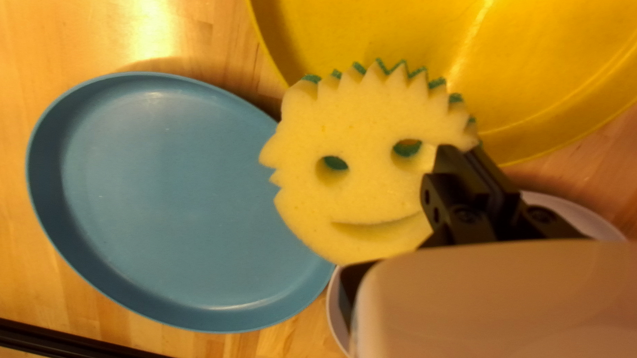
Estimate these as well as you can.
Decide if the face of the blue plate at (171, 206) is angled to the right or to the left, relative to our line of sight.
Left.

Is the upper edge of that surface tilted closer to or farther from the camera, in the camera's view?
Closer.

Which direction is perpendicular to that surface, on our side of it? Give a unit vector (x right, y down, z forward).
[-0.08, 0.48, -0.88]

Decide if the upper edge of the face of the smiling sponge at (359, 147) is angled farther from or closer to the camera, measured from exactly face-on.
Closer.

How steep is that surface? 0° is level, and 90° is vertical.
5°.

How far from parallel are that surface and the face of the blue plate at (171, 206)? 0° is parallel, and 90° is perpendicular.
5°.

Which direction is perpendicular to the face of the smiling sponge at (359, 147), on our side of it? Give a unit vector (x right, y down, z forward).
[-0.06, 0.41, -0.91]

